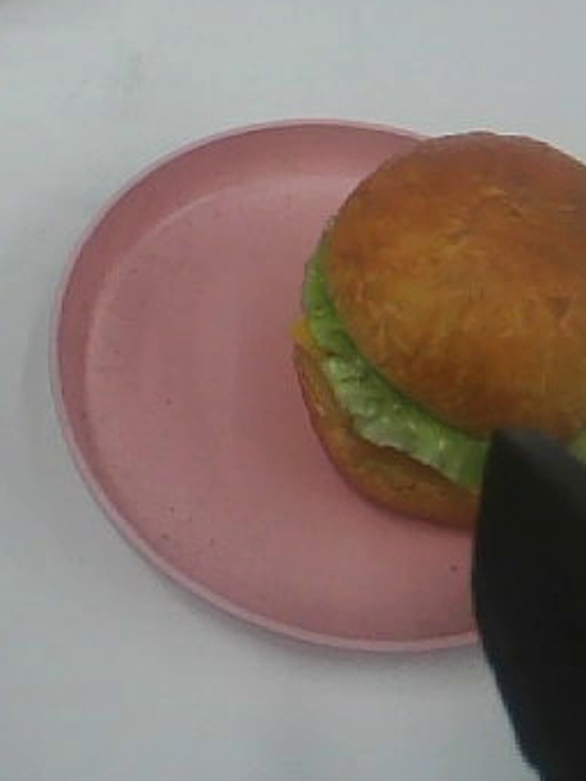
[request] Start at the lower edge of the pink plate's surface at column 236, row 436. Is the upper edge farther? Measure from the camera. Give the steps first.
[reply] Normal (right, down, forward): (0.11, -0.52, -0.85)
Result: yes
